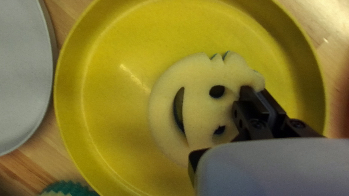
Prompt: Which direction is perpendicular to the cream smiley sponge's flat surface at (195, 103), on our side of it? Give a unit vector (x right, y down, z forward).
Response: x=-0.20, y=0.20, z=-0.96

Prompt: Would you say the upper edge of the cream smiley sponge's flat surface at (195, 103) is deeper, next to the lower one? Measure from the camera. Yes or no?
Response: No

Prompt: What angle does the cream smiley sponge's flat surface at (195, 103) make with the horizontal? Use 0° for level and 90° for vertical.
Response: 5°

